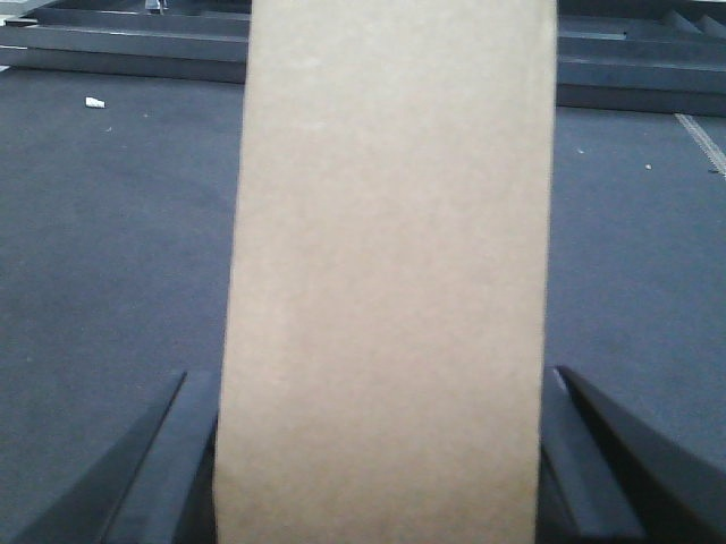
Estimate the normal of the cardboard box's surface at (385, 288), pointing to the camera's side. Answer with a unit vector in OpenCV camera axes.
x=-0.03, y=-0.01, z=-1.00
